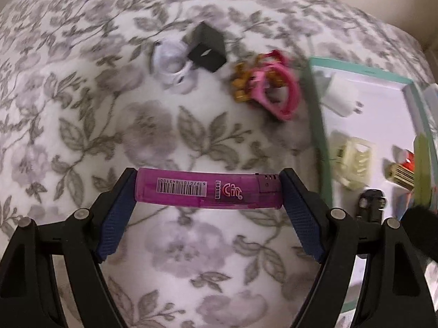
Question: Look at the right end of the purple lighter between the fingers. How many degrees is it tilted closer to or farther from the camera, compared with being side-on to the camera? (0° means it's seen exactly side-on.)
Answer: farther from the camera by 1 degree

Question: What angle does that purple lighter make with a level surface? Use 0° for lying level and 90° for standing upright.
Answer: 0 degrees

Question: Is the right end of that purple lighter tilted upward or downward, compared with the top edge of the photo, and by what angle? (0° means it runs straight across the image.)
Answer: downward by 2 degrees

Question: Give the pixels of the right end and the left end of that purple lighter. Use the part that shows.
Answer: [282, 190] and [135, 184]

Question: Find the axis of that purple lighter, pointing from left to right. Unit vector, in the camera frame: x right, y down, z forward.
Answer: x=1.00, y=0.04, z=0.06

